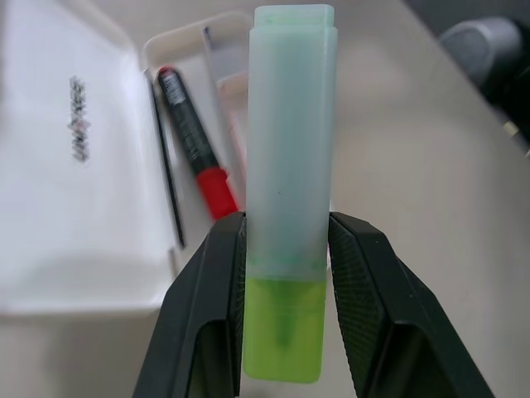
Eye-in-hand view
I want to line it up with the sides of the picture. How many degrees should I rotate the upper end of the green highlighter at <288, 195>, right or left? 0°
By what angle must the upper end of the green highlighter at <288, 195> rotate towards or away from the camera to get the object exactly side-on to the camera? 0°
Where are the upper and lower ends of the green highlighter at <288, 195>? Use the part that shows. <289, 5> and <287, 382>
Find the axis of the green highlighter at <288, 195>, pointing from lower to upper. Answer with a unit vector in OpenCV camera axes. x=0.00, y=-1.00, z=-0.02
